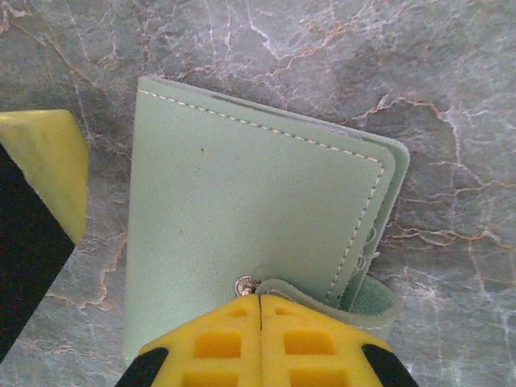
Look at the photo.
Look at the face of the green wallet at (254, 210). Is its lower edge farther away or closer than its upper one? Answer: Farther away.
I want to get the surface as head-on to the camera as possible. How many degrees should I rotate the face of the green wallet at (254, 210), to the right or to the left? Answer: Turn it 23° right.
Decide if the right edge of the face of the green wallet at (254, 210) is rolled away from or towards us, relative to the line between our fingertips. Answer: Towards.
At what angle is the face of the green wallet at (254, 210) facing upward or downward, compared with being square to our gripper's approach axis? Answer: 10° up.
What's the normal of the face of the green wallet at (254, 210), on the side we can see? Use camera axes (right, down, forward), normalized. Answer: (-0.36, 0.26, -0.90)
